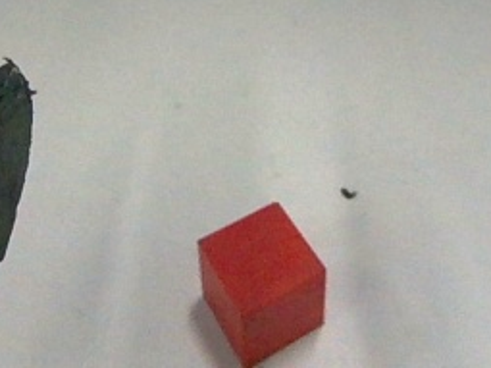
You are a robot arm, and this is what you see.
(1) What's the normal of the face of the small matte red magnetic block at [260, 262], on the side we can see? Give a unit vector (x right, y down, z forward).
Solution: (-0.06, -0.59, -0.81)
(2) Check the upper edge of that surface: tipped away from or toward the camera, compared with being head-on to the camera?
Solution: away
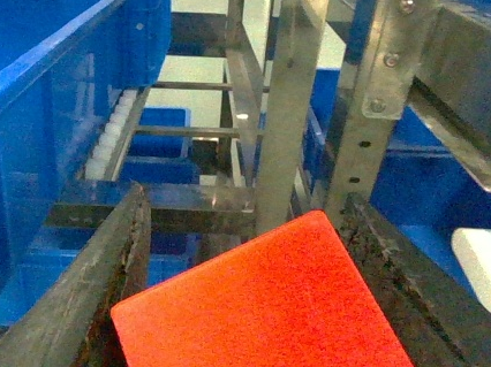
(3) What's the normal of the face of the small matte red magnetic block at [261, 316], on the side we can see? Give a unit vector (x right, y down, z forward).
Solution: (0.03, -0.47, -0.88)
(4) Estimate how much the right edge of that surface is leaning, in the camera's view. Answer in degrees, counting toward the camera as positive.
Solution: -3
